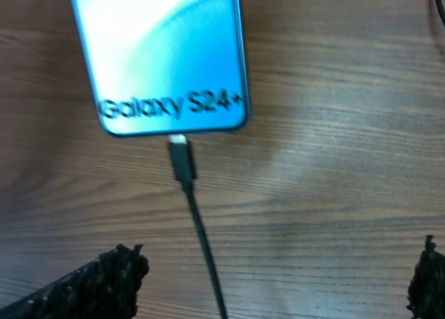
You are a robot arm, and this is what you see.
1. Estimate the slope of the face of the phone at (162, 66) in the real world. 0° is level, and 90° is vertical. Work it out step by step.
Normal (right, down, forward): x=-0.25, y=0.30, z=-0.92
Up: x=-0.32, y=-0.01, z=-0.95
Result: 18°
